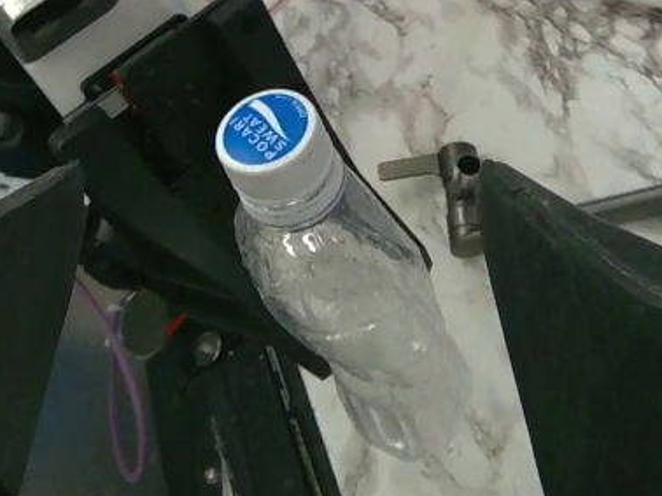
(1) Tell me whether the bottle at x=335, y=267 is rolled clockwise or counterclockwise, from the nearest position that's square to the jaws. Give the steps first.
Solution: Ends: upper x=233, y=105; lower x=451, y=450
Axis, lower to upper (right, down, forward): (-0.40, -0.63, -0.67)
Fingers: (-0.02, -0.89, 0.46)
Result: counterclockwise
